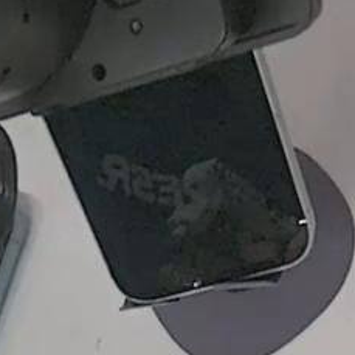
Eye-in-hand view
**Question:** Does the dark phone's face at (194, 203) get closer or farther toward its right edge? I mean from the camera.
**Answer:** closer

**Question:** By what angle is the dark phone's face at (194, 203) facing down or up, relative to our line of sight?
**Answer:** 26° down

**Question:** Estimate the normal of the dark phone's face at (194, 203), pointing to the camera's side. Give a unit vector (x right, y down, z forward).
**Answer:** [-0.24, 0.40, -0.88]

